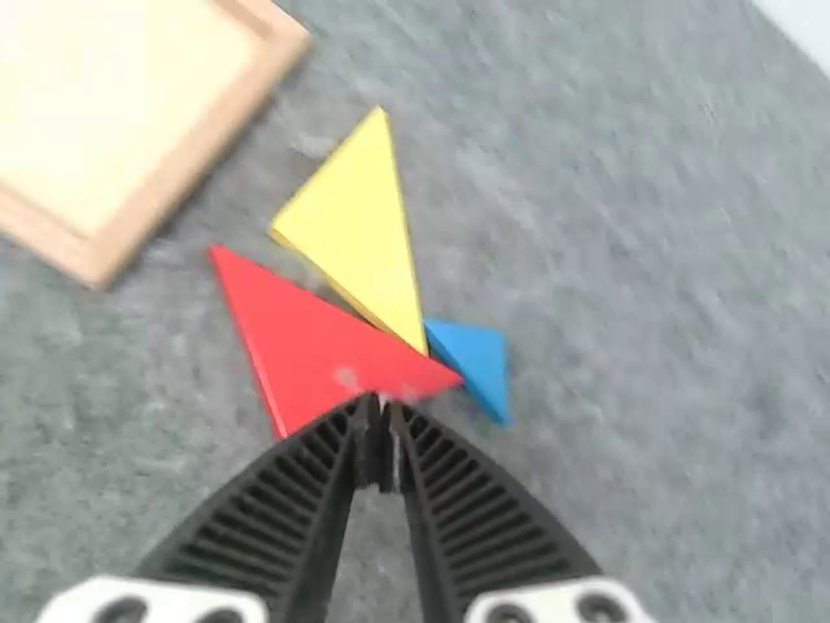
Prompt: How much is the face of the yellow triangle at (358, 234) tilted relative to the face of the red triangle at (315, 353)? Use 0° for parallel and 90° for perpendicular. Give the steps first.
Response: Normal (right, down, forward): x=0.39, y=-0.27, z=-0.88
Other normal: x=0.40, y=-0.26, z=-0.88
Result: 1 deg

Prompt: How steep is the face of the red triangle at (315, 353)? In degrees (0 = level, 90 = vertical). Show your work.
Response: Normal (right, down, forward): x=0.40, y=-0.26, z=-0.88
Up: x=0.40, y=-0.26, z=-0.88
Result: 0 deg

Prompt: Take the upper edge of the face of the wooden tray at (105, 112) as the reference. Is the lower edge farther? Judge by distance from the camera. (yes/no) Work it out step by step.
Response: Normal (right, down, forward): x=0.39, y=-0.27, z=-0.88
Result: no

